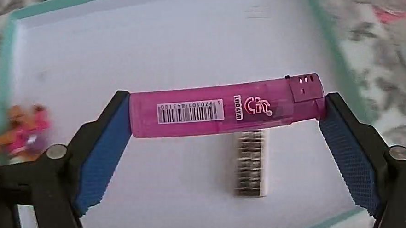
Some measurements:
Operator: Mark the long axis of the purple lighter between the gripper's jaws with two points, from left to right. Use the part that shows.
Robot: <129, 117> and <324, 94>
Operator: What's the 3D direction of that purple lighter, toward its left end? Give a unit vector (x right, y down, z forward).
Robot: [-0.99, 0.11, 0.09]
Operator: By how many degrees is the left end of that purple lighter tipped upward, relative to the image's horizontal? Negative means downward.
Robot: -7
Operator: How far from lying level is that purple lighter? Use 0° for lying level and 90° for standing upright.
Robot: 3°.
